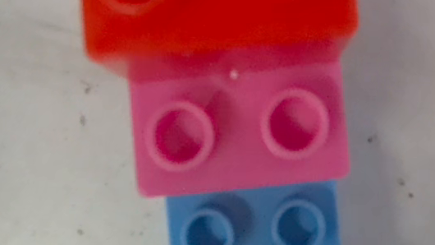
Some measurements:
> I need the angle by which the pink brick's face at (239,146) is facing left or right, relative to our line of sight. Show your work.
Normal (right, down, forward): x=-0.12, y=0.00, z=-0.99
Result: 4 degrees left
